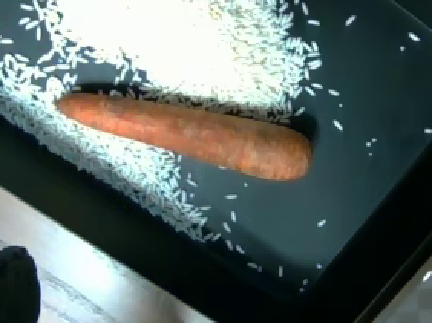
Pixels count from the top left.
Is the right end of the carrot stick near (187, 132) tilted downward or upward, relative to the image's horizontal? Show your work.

Ends: right (310, 161); left (57, 101)
Result: down

